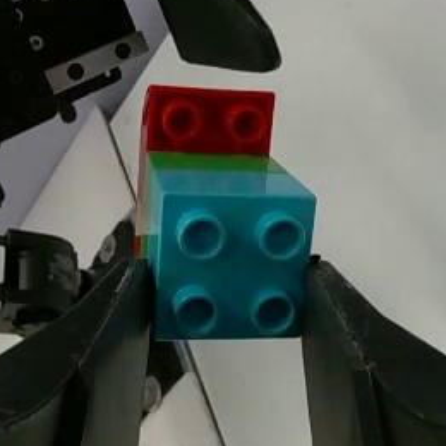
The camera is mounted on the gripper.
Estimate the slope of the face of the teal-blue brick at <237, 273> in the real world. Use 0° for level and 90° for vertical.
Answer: 62 degrees
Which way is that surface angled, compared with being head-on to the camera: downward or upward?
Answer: down
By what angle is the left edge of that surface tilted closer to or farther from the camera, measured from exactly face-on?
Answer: closer by 6 degrees
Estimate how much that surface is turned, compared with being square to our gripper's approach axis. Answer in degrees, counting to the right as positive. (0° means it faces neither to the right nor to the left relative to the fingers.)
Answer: 7
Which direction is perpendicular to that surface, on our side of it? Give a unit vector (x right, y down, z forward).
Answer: [0.07, 0.24, -0.97]
